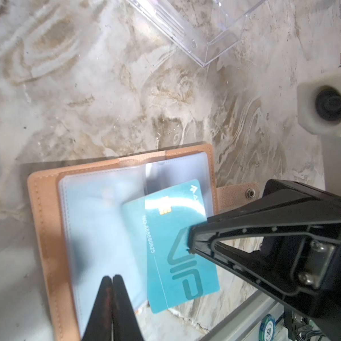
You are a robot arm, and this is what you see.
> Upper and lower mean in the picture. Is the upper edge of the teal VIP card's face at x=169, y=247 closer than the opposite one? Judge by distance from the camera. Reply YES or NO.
YES
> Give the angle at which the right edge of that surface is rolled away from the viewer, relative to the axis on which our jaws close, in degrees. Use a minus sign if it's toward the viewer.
7
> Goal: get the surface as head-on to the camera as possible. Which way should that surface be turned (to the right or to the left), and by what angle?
Turn it 26° left.
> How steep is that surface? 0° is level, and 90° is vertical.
23°.
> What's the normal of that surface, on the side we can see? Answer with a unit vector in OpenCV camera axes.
(0.42, 0.07, -0.90)
